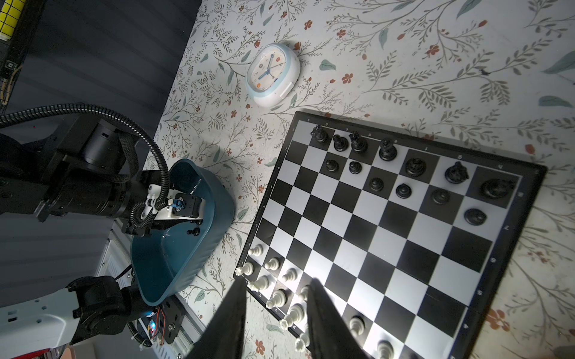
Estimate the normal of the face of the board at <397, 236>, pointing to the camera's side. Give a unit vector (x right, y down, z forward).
x=-0.46, y=-0.17, z=-0.87
